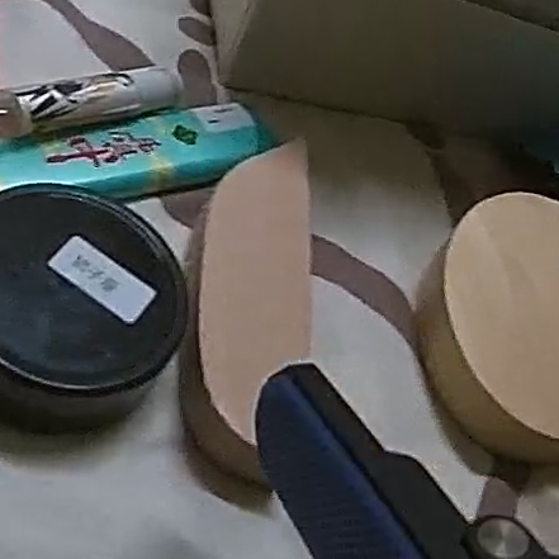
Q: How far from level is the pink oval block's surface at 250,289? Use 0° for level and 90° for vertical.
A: 6 deg
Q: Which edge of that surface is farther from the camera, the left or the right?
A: Right
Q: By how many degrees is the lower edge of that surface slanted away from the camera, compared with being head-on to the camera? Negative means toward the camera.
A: -35
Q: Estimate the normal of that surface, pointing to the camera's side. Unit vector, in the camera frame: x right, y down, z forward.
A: x=0.36, y=-0.55, z=-0.75
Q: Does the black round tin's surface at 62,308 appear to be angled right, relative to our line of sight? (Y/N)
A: Y
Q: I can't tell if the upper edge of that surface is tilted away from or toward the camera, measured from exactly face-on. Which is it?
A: Away
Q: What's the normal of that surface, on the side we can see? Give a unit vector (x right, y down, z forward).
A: x=0.45, y=-0.54, z=-0.71
